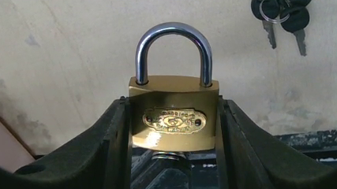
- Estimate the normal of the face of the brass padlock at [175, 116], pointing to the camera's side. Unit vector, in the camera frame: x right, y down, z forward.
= x=-0.05, y=0.42, z=-0.90
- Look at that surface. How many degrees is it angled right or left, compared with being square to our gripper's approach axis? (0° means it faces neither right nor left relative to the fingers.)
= 1 deg left.
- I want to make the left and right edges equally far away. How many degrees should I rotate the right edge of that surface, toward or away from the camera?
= Turn it 2 deg away from the camera.
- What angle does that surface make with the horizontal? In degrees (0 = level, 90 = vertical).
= 24 deg.
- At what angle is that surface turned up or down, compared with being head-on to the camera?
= 29 deg down.
